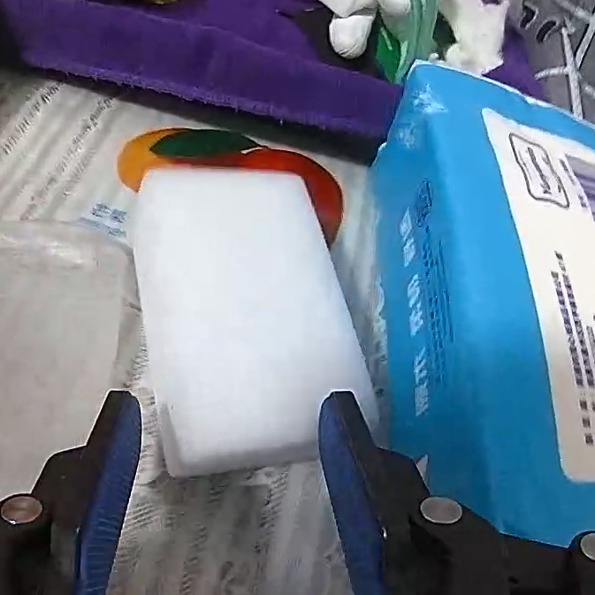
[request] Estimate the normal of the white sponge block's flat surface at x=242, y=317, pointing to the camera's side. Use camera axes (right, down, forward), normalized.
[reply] (0.24, -0.53, -0.81)
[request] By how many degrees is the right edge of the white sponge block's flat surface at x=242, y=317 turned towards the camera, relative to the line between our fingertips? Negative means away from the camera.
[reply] -8
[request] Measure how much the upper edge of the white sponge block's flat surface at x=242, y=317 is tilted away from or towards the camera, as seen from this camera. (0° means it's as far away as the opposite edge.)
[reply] away from the camera by 30 degrees
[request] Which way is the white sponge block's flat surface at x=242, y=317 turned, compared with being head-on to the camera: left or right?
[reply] right
